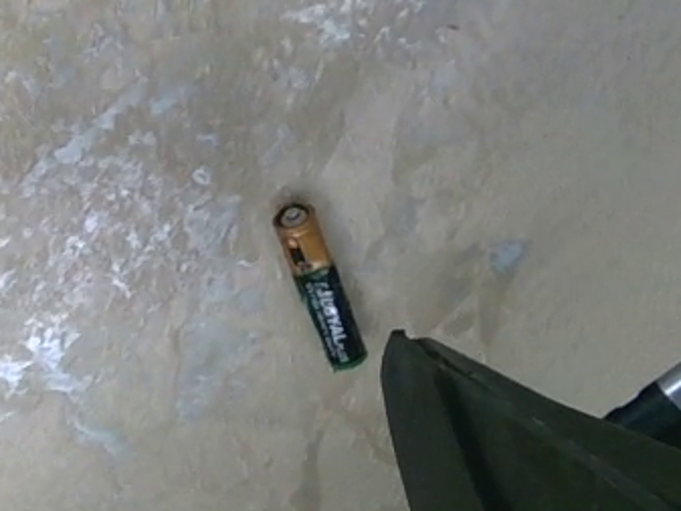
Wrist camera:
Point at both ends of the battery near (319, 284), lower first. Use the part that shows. (352, 367) and (287, 204)
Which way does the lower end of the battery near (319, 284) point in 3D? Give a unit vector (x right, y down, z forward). (0.31, 0.82, 0.48)
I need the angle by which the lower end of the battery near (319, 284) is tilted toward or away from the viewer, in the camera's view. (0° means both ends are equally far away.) 30° away from the viewer
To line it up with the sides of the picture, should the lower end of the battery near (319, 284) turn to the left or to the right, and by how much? turn it 22° to the left
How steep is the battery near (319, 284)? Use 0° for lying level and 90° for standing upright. 5°
